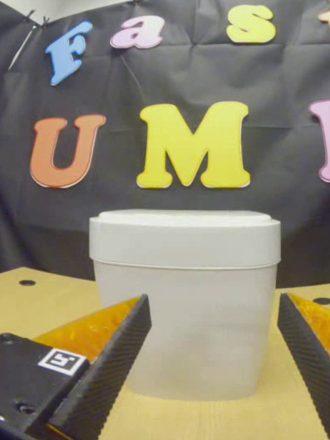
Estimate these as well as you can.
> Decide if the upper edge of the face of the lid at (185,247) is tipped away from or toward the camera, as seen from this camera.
Toward.
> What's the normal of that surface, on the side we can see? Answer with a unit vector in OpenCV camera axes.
(-0.14, 0.12, -0.98)
